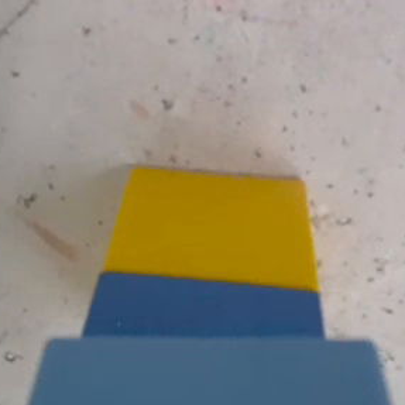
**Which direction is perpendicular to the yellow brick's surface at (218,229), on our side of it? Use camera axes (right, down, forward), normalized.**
(0.07, -0.92, -0.38)

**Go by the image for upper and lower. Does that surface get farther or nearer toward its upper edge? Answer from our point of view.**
Farther.

